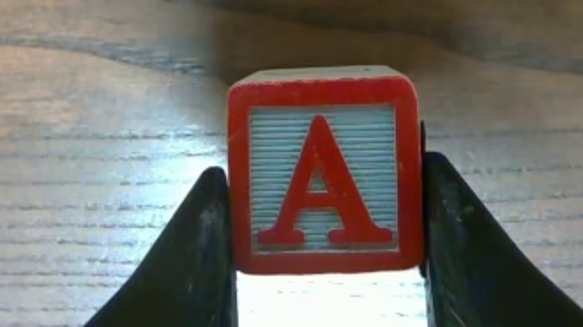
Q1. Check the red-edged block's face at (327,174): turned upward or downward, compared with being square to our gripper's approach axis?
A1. Up.

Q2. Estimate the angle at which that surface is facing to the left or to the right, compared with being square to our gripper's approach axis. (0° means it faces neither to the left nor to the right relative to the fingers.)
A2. Left by 1 degree.

